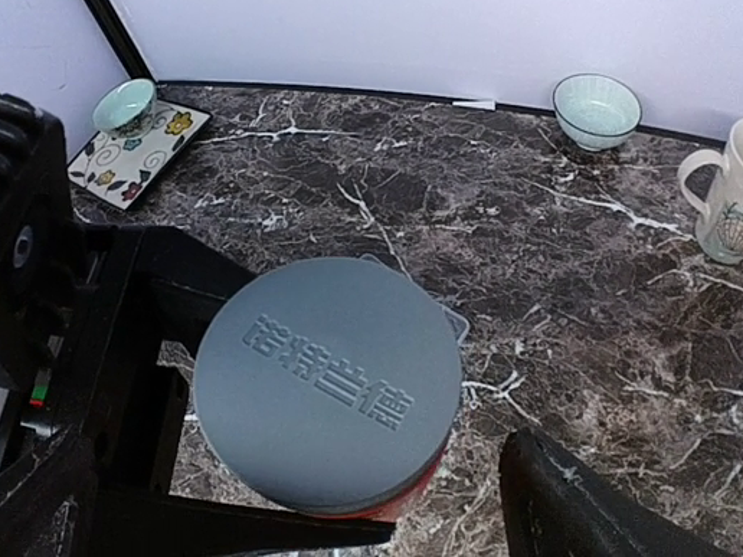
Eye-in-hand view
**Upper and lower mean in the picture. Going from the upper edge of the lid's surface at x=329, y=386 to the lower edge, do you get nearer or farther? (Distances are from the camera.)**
nearer

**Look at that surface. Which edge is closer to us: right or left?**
the right edge

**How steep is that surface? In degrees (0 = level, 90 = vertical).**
3°

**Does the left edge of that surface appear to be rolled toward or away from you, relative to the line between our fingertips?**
away from me

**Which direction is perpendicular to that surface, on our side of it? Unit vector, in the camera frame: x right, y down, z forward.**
[-0.10, -0.51, -0.86]

